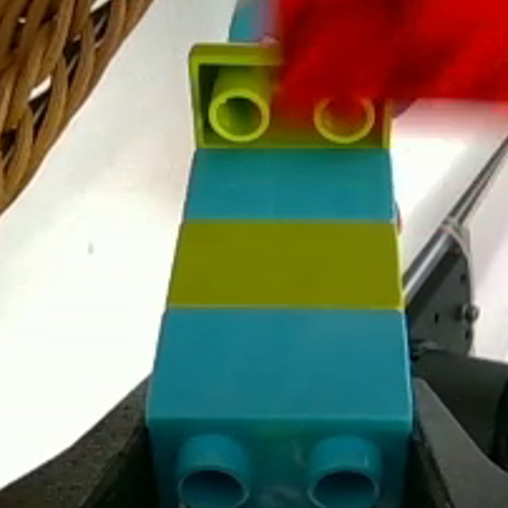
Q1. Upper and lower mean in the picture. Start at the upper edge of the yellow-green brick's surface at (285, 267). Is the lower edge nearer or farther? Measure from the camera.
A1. nearer

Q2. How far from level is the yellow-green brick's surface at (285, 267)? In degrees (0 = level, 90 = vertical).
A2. 79°

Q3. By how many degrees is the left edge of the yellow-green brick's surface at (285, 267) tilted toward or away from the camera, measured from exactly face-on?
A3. away by 2°

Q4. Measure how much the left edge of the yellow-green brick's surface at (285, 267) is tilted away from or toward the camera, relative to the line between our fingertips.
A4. 0°

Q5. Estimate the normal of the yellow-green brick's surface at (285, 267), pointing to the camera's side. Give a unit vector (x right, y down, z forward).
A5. (-0.04, -0.74, -0.67)

